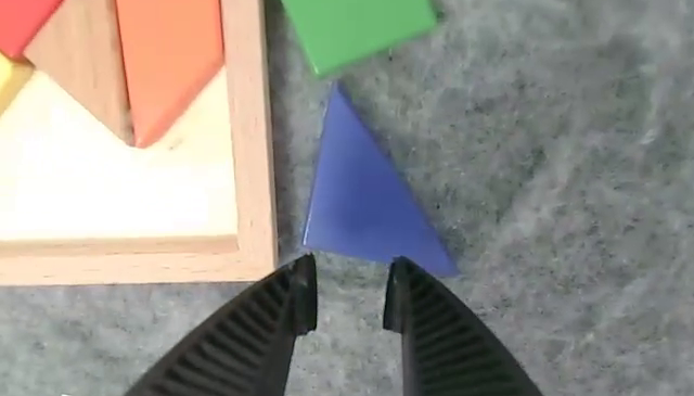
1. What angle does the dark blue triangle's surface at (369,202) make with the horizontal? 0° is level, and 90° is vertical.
2°
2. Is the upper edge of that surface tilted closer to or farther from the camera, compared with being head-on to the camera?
closer to the camera
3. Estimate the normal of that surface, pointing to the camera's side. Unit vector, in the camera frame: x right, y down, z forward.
x=-0.02, y=0.30, z=-0.95
